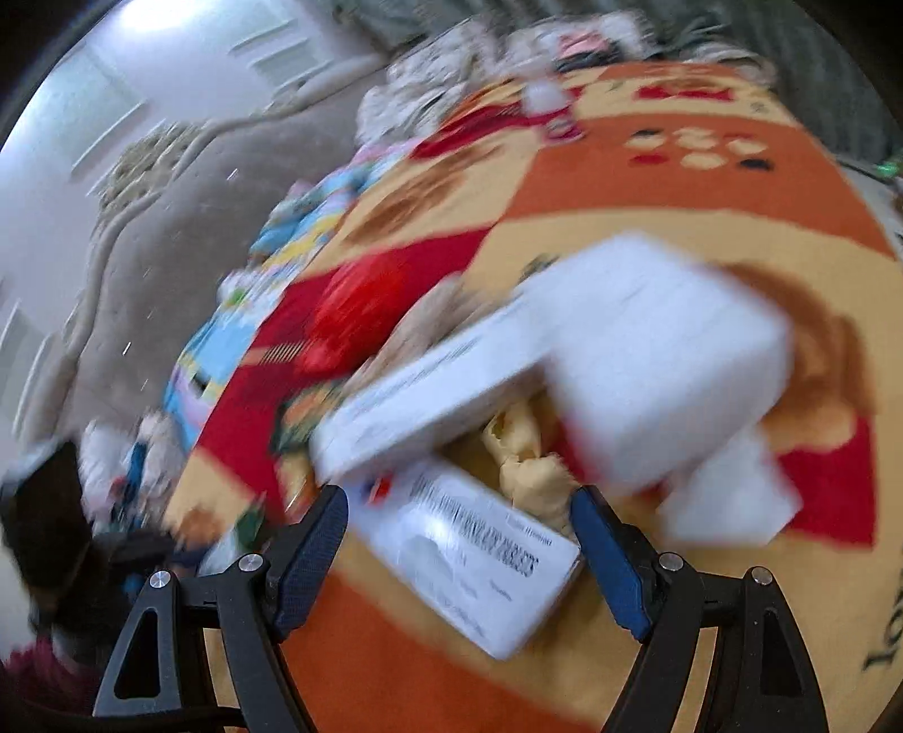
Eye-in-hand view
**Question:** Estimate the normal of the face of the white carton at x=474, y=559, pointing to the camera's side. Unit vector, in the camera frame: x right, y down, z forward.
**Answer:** [-0.48, -0.57, -0.67]

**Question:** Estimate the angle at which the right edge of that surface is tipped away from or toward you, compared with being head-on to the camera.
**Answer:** Toward by 25°.

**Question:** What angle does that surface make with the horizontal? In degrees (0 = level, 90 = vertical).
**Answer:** 1°.

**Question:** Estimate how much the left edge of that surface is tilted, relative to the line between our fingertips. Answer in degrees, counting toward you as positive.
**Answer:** -28

